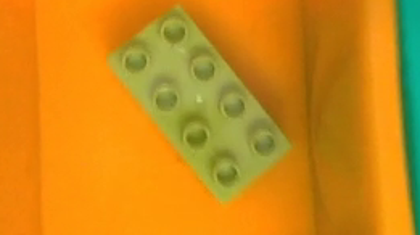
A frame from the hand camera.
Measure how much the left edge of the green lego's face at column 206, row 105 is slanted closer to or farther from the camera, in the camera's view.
3 degrees closer.
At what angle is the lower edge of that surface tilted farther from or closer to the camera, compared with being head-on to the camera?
2 degrees closer.
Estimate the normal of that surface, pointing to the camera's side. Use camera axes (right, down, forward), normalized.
x=0.06, y=-0.01, z=-1.00
